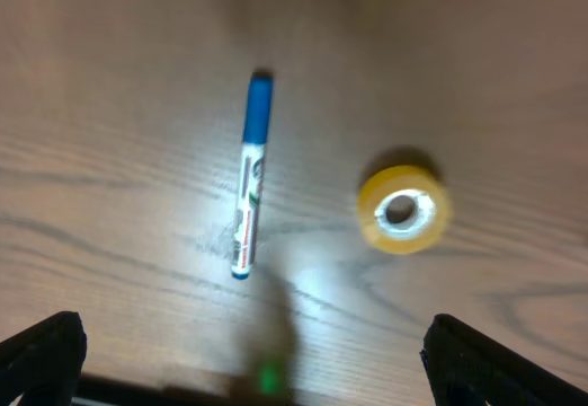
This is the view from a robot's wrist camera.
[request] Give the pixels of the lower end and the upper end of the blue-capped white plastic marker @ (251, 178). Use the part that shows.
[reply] (239, 278) and (262, 74)
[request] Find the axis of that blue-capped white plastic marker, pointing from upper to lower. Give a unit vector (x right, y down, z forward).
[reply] (-0.15, 0.90, 0.41)
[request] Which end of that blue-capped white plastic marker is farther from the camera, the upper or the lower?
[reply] Lower
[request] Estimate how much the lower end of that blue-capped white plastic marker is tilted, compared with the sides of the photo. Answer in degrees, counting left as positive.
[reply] 6
